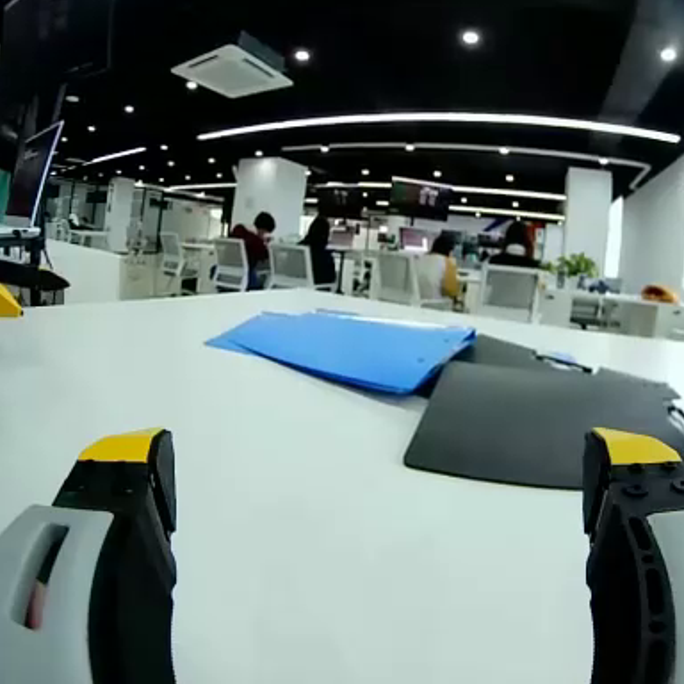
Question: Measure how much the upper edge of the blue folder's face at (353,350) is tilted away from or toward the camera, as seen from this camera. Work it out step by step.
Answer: Normal (right, down, forward): [-0.06, -0.93, -0.35]
Result: 68° away

